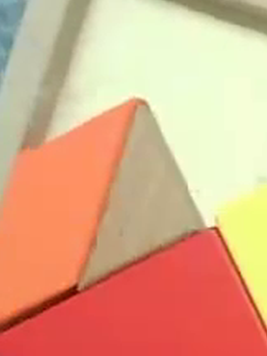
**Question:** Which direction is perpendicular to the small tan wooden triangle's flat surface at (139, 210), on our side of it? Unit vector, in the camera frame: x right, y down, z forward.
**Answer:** (-0.42, -0.18, -0.89)

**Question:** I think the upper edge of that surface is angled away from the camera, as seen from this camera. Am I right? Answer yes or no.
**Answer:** yes

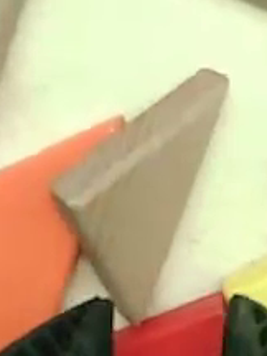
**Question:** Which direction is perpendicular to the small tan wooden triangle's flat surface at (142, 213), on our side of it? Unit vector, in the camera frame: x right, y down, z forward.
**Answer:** (0.49, 0.41, -0.77)

